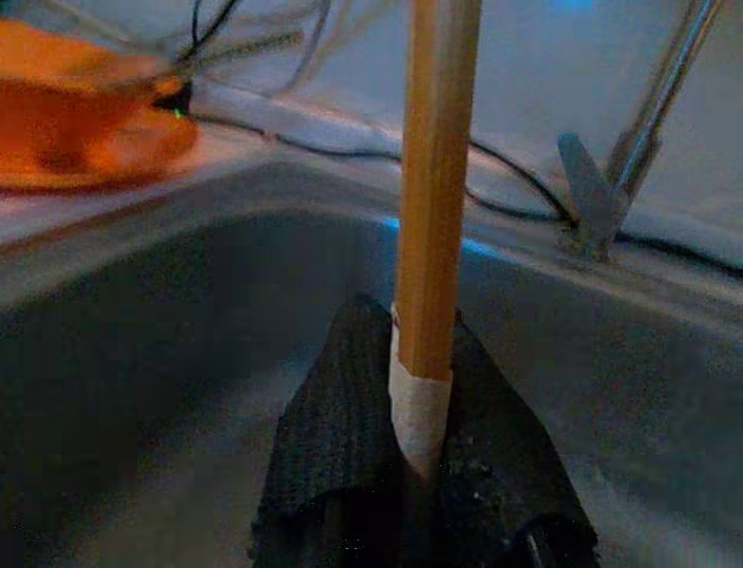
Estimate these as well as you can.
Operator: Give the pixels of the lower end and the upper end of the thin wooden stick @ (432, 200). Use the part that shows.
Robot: (419, 377) and (447, 0)
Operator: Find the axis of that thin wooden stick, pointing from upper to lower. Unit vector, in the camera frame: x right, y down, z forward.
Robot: x=-0.07, y=0.99, z=0.10
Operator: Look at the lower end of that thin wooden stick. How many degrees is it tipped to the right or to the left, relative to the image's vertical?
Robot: 4° to the left
